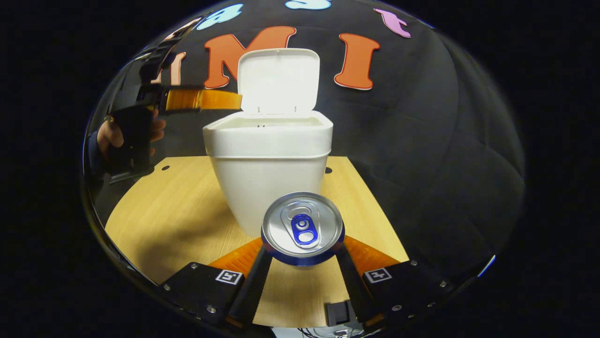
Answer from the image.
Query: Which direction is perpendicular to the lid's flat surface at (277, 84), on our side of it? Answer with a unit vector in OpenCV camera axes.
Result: (0.00, 0.55, -0.84)
